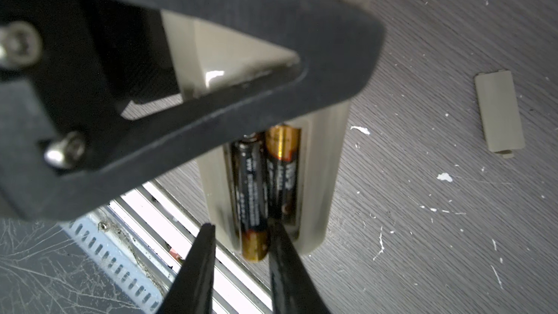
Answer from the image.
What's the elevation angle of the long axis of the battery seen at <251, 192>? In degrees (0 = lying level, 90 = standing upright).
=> 11°
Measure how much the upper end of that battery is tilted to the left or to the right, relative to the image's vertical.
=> Left by 2°
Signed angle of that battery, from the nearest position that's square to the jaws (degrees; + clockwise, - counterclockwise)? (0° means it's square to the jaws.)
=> -2
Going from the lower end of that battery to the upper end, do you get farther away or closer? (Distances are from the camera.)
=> Closer
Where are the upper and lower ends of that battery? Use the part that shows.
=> <249, 133> and <253, 261>
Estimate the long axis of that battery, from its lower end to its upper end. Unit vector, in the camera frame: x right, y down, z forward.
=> (0.02, -0.85, -0.53)
